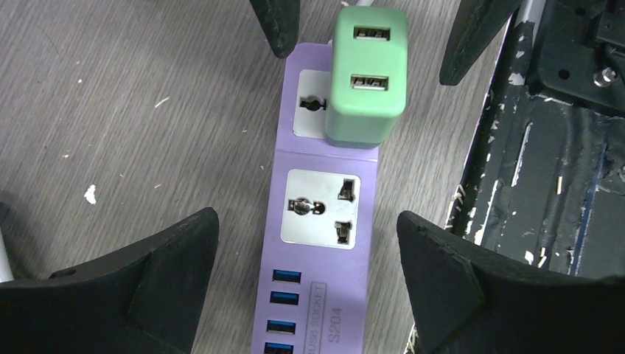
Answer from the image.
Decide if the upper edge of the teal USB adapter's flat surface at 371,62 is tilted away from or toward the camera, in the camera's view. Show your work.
Normal (right, down, forward): (-0.02, -0.14, -0.99)
Result: Away
